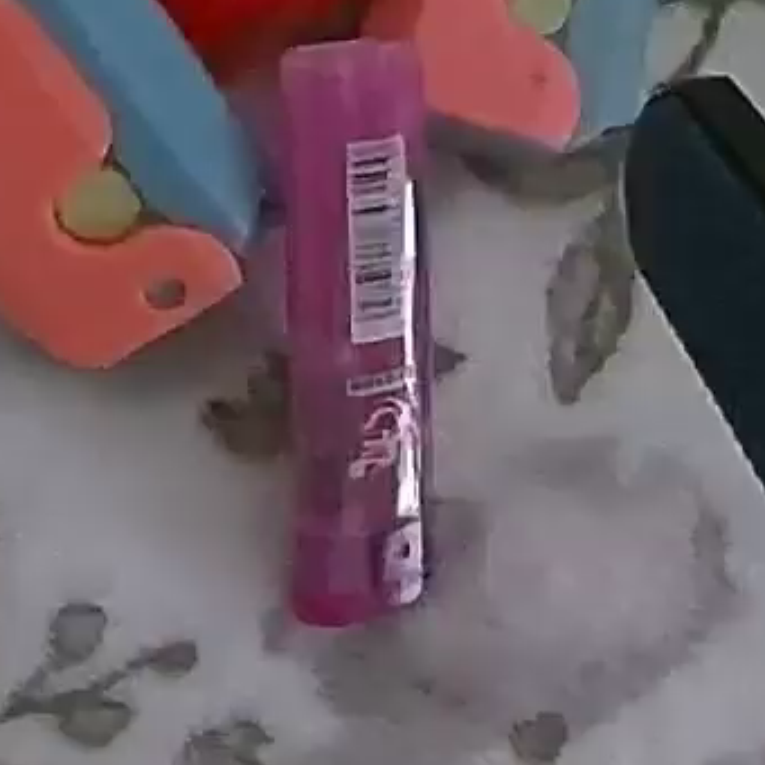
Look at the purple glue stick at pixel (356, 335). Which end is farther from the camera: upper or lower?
The lower end.

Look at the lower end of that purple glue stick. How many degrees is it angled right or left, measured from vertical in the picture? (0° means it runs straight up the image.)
1° right.

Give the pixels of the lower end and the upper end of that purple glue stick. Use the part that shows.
(356, 627) and (345, 39)

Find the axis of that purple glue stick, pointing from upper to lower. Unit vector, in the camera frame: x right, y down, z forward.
(0.03, 0.94, 0.33)

